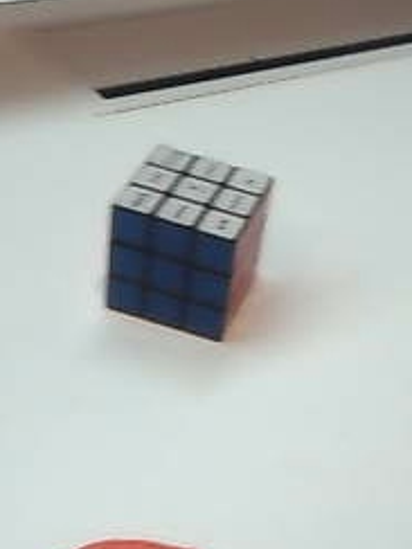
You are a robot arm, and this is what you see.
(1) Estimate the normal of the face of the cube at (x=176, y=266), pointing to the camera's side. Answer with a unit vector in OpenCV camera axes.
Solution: (-0.33, 0.54, -0.78)
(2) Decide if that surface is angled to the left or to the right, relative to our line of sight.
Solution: left
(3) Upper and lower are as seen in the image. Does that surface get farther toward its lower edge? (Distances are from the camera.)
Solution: yes
